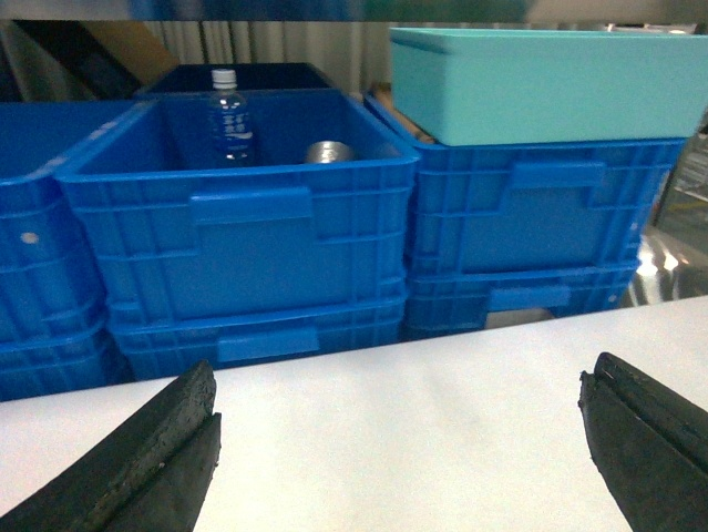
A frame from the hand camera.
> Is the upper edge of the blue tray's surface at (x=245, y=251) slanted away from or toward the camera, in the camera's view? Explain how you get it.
Normal (right, down, forward): [0.19, 0.51, -0.84]
Result: Toward
